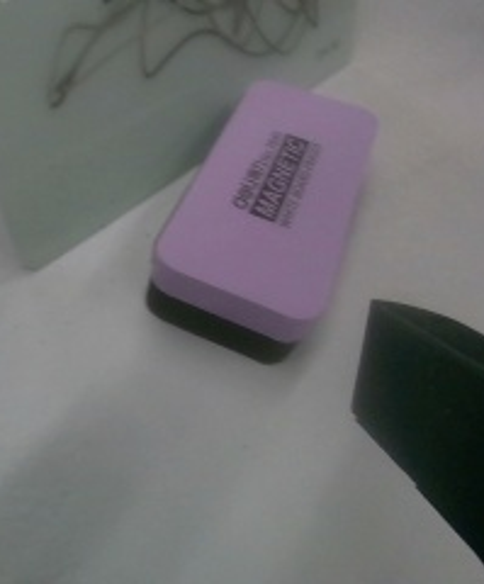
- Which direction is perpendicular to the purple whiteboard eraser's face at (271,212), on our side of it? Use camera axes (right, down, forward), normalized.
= x=0.27, y=-0.58, z=-0.77
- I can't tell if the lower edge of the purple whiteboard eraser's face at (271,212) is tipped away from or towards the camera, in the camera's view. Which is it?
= towards the camera
